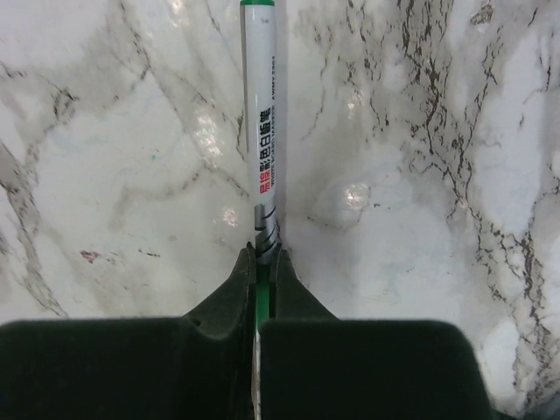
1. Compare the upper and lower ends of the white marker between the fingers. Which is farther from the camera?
Lower.
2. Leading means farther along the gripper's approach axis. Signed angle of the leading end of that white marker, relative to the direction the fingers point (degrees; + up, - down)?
66
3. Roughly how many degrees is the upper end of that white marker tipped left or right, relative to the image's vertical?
2° left.
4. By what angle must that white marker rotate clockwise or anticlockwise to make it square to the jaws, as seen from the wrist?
0°.
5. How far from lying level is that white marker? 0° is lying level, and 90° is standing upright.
1°.
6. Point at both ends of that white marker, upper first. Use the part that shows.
[256, 0] and [265, 263]
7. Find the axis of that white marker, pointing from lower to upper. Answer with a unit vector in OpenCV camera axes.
x=-0.01, y=-0.90, z=-0.44
